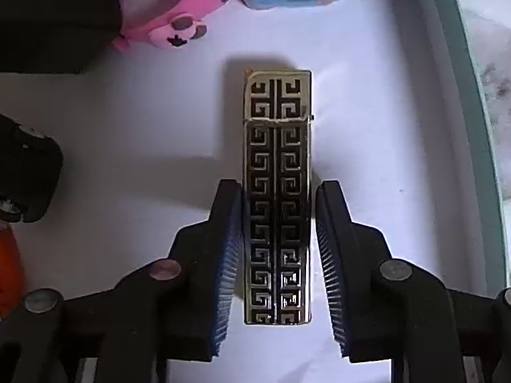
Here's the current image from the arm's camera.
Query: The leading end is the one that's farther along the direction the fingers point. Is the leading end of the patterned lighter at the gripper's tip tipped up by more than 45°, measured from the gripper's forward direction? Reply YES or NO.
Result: YES
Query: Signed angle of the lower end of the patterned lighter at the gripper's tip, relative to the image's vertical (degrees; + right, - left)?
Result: -1
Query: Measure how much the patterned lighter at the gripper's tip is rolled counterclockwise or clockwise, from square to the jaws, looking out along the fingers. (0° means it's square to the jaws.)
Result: 1° clockwise.
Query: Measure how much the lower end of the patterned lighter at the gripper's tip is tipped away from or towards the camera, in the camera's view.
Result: 9° away from the camera.
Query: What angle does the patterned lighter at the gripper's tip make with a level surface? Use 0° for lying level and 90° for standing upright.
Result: 1°.
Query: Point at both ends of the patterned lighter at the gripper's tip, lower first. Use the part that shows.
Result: (274, 326) and (279, 69)
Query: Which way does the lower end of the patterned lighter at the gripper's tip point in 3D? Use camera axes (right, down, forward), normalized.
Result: x=-0.02, y=0.99, z=0.13
